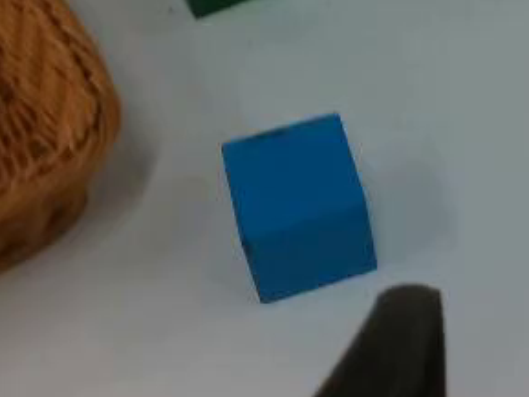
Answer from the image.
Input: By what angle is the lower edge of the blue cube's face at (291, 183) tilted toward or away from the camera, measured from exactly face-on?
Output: toward by 37 degrees
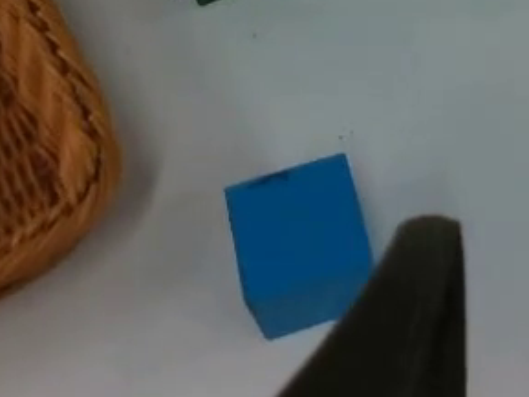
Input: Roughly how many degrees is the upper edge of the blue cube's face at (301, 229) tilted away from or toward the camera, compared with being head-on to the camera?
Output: away by 23 degrees
